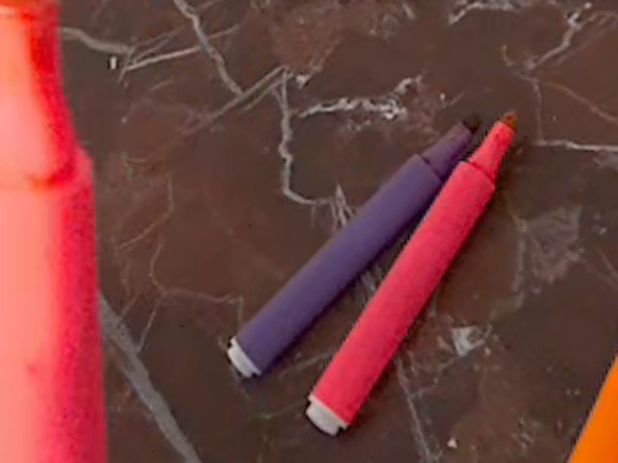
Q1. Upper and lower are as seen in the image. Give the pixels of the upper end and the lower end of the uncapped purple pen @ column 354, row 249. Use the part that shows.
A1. column 471, row 131 and column 235, row 370

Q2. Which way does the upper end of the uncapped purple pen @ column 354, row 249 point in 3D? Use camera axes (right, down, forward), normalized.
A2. (0.73, -0.68, -0.06)

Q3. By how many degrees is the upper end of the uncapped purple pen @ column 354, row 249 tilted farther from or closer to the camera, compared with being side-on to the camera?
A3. 2° closer to the camera

